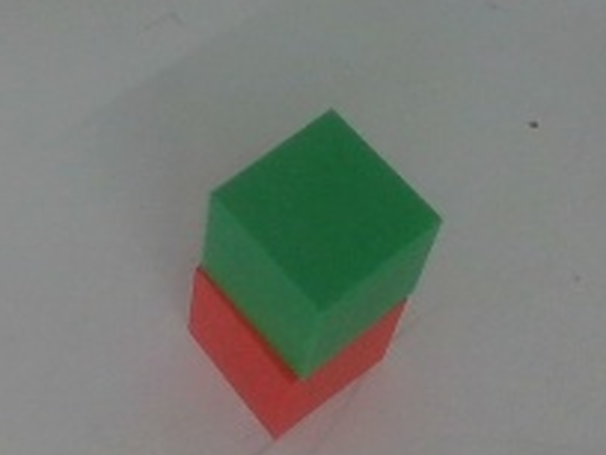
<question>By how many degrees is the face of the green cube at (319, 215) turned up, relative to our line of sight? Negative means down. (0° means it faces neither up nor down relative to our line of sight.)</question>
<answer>28</answer>
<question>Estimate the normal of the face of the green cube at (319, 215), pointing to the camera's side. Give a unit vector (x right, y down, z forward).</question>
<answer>x=0.08, y=-0.46, z=-0.89</answer>
